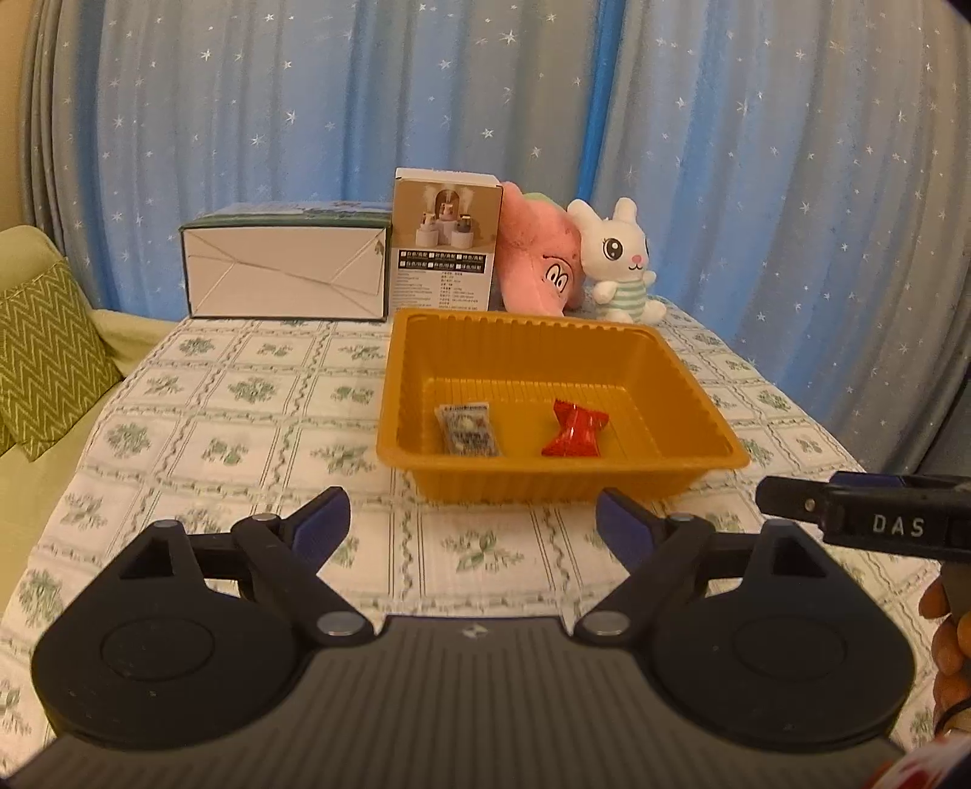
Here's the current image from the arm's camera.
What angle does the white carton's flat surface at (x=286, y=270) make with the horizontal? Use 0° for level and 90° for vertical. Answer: 85°
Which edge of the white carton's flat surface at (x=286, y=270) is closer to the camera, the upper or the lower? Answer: the upper edge
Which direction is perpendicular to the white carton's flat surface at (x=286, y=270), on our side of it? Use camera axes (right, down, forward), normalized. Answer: x=0.16, y=0.49, z=-0.85
